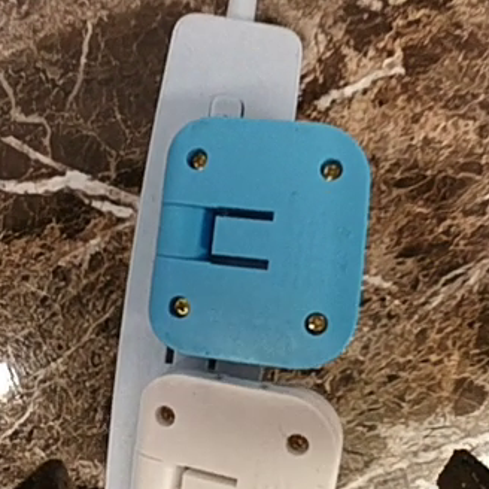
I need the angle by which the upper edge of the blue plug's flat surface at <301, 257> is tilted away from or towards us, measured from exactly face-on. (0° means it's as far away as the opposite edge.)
3° away

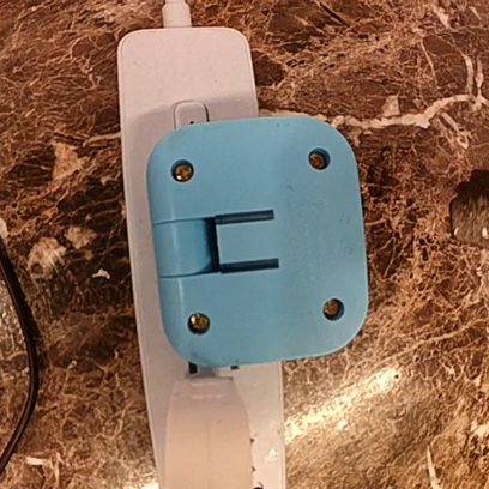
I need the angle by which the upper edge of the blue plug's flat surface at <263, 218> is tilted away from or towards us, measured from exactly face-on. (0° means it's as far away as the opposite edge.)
4° away

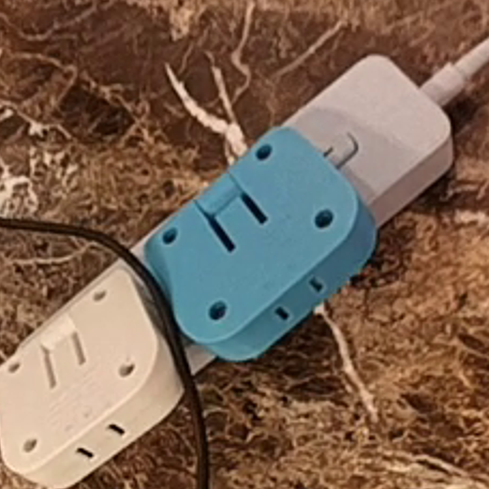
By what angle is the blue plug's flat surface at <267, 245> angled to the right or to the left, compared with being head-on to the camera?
30° left

